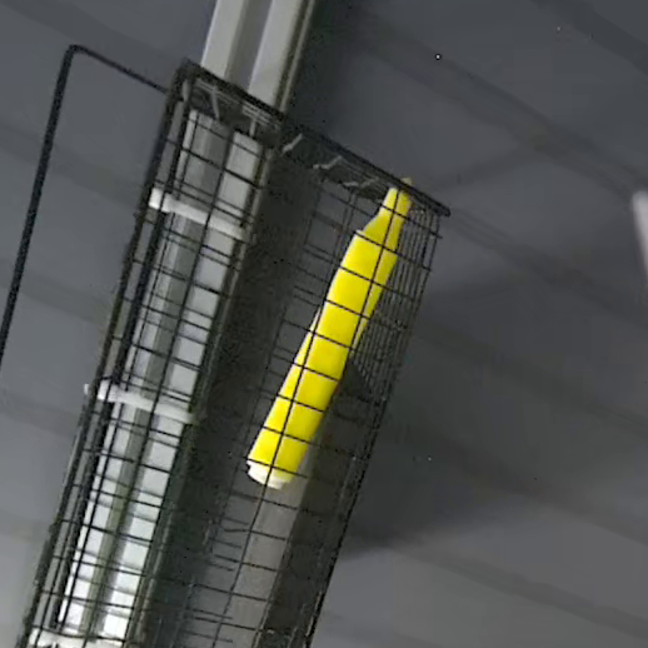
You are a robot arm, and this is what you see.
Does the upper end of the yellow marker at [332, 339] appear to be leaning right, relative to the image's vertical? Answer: Yes.
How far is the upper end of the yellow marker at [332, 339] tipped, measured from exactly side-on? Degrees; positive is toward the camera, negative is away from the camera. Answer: 2
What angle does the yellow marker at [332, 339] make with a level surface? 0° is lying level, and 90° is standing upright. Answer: 8°.
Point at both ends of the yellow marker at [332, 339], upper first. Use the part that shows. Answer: [403, 192] and [262, 484]
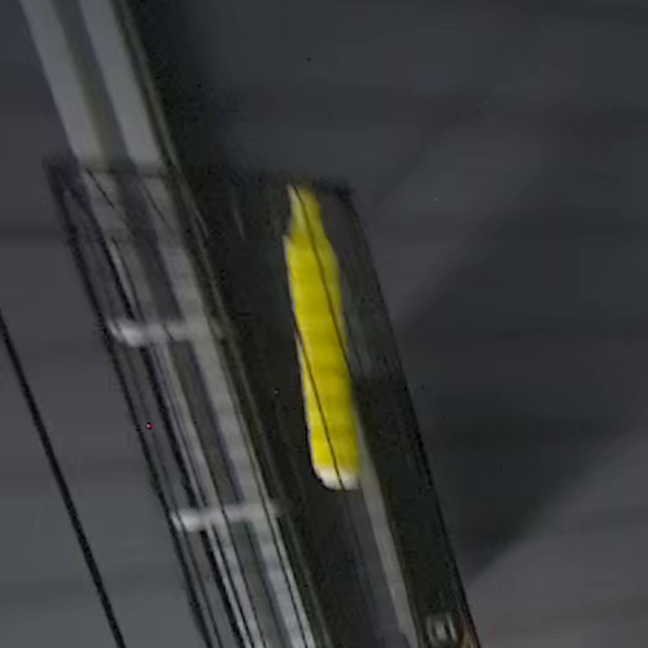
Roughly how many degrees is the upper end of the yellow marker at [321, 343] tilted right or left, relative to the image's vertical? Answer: Left by 7°.
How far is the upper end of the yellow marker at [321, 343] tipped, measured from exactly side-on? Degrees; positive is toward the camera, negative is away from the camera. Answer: -5
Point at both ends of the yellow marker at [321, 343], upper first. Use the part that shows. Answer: [301, 188] and [339, 489]
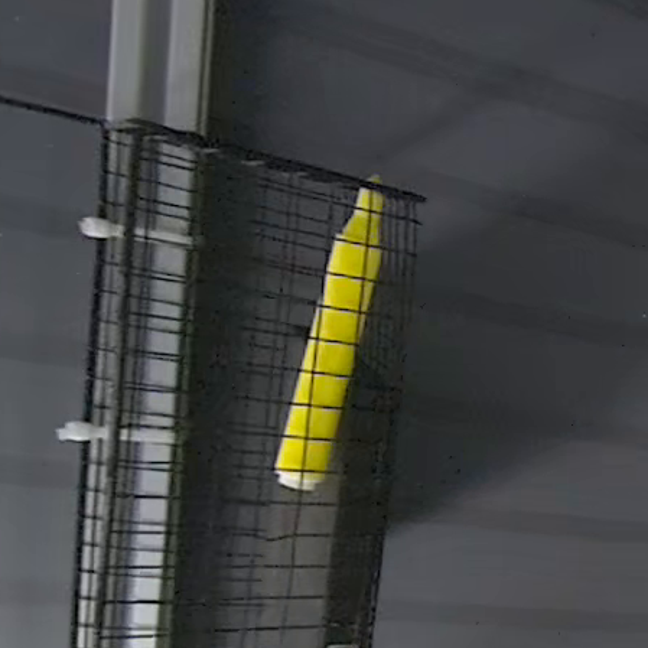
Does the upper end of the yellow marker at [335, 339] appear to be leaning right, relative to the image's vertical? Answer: Yes.
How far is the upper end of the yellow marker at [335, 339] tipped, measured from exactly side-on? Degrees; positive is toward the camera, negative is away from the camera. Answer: 5
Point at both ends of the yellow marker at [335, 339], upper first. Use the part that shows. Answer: [374, 189] and [296, 489]
